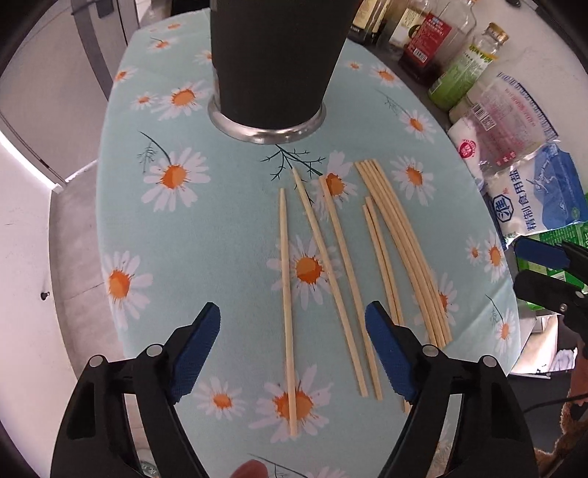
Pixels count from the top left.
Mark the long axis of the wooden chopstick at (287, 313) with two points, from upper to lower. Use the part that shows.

(282, 188) and (294, 436)

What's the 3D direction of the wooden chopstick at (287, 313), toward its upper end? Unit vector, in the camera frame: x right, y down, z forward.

x=-0.05, y=-0.96, z=0.27

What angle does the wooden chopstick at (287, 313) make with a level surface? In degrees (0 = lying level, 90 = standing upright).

0 degrees.

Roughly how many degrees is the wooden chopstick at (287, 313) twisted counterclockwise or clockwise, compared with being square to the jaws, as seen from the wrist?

Counterclockwise by 3 degrees.

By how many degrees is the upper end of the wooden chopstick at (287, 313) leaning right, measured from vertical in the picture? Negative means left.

-3

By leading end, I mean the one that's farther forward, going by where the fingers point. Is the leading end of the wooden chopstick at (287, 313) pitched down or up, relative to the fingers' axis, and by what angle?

Up by 61 degrees.

